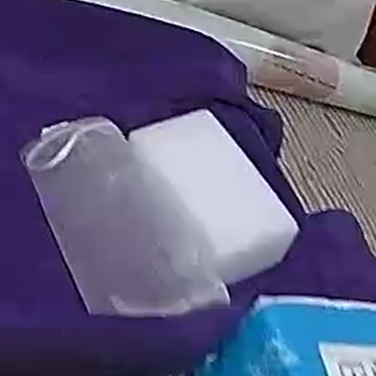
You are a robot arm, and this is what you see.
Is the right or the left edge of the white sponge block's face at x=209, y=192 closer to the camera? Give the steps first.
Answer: Normal (right, down, forward): x=0.22, y=-0.61, z=-0.76
Result: the left edge
